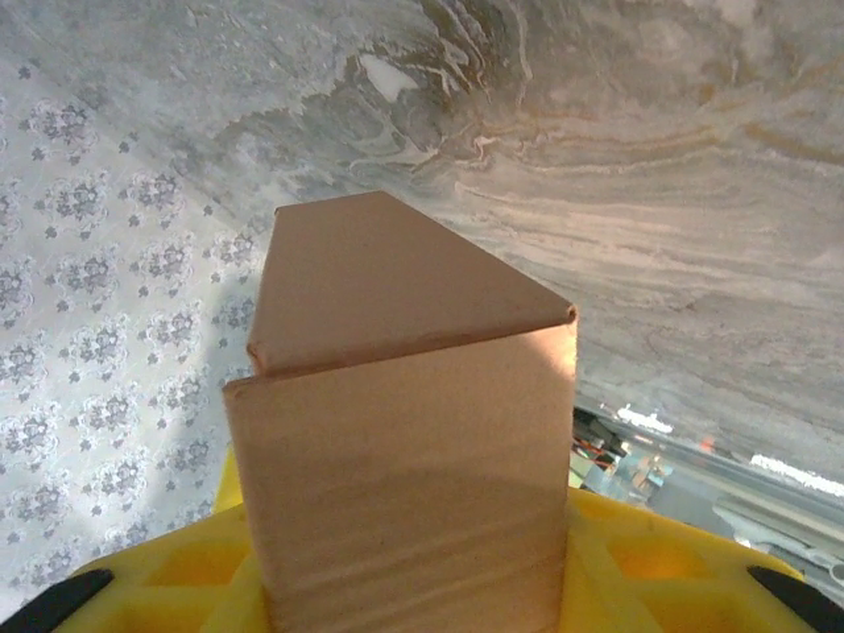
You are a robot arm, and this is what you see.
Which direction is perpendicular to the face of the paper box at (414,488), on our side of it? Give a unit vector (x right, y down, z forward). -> [0.29, 0.30, -0.91]
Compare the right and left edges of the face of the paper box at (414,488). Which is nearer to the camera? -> The left edge.
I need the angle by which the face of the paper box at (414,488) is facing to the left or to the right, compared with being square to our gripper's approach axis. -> To the right by 17 degrees.
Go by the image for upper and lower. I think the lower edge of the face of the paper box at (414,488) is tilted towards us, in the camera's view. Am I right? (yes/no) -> No.
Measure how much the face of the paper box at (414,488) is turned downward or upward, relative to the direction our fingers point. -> Upward by 7 degrees.
